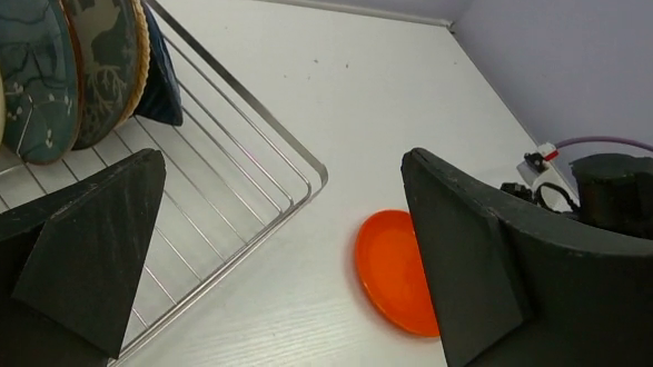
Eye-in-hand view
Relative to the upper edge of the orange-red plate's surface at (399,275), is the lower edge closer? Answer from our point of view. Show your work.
Normal (right, down, forward): [0.43, -0.53, -0.73]
Result: Yes.
